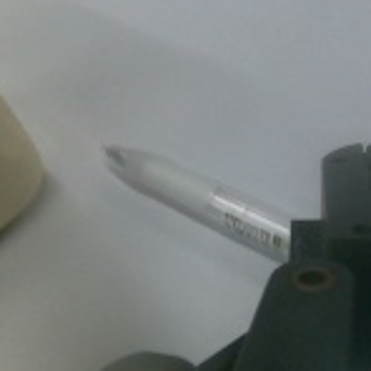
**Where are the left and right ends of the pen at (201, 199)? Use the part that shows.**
(103, 152) and (294, 243)

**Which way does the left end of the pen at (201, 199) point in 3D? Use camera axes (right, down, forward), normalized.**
(-0.77, -0.38, 0.51)

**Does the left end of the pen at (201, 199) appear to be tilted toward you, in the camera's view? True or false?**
false

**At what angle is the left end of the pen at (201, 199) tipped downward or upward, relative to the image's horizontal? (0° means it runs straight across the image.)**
25 degrees upward

